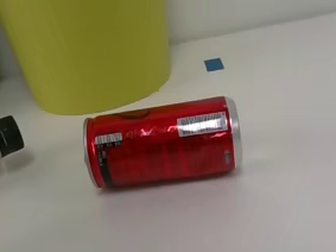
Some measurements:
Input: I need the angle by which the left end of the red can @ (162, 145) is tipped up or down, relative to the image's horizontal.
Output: Down by 10 deg
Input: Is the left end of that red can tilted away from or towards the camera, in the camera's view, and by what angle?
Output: Away by 4 deg
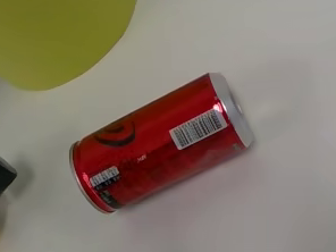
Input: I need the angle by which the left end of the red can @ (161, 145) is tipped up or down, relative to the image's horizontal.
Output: Down by 29 deg
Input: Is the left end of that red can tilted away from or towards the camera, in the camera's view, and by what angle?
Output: Away by 15 deg
